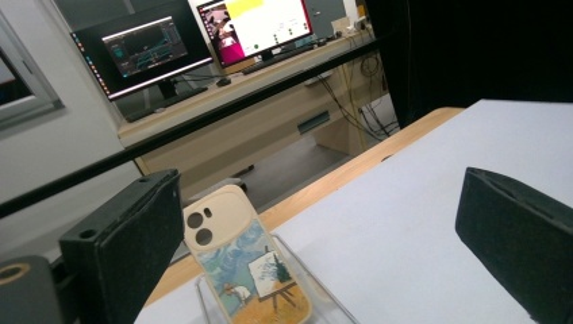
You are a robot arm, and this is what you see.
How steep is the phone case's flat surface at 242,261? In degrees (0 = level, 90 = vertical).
49°
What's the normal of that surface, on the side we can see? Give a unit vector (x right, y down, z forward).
(0.10, -0.42, -0.90)
